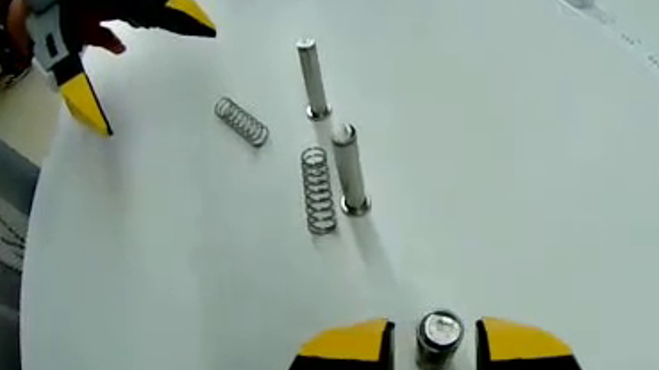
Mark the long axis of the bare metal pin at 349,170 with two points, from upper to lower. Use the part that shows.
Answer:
342,124 and 357,215
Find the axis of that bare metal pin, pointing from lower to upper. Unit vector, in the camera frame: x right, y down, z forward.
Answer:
(-0.15, -0.59, -0.79)
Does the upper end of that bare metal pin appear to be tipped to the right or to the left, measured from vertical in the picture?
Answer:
Left.
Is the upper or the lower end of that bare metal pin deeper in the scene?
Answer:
Lower.
